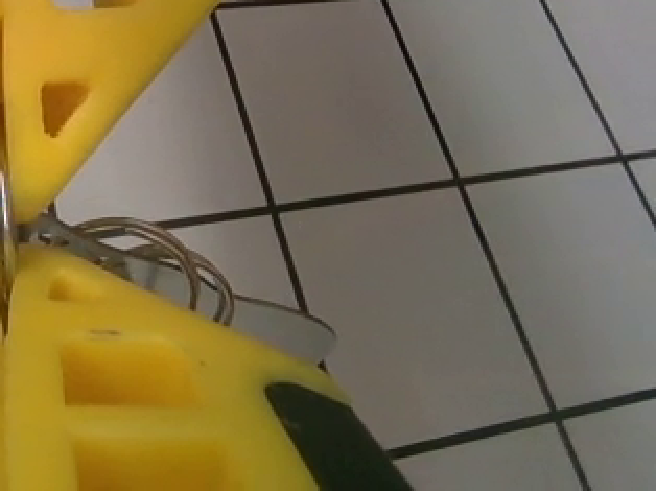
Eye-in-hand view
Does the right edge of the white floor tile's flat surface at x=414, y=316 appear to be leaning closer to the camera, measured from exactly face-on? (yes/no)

No

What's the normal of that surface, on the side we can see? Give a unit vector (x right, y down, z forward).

(0.52, -0.22, -0.82)

